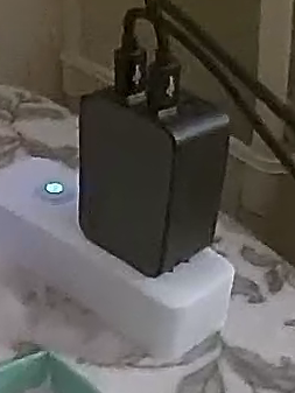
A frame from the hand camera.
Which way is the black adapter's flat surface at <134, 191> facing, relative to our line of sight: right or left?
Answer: left
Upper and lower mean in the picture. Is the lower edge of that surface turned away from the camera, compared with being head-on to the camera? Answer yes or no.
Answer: yes
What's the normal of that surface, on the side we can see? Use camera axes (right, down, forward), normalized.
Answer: [-0.58, 0.35, -0.73]
